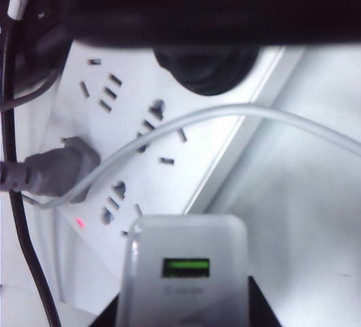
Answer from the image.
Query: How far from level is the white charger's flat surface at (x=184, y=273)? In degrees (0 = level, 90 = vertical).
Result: 34 degrees
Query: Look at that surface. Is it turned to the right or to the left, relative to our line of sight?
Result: left
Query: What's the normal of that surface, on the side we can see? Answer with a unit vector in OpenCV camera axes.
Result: (-0.19, -0.31, -0.93)
